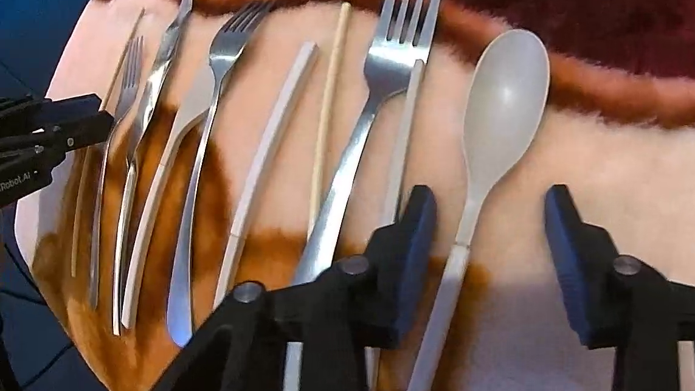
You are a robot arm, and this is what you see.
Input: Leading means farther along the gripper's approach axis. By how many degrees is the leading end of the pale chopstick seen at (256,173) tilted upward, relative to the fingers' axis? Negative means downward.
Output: 48
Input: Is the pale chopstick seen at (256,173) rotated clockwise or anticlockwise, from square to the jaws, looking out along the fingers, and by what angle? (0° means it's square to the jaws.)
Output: 15 deg clockwise
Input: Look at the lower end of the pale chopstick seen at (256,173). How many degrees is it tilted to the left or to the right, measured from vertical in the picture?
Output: 19 deg to the left
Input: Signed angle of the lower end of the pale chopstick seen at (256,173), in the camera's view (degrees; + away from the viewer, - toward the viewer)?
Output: -5
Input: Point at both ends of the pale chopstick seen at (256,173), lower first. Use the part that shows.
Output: (219,310) and (312,42)
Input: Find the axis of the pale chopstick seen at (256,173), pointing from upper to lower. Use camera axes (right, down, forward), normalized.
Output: x=-0.31, y=0.94, z=-0.12
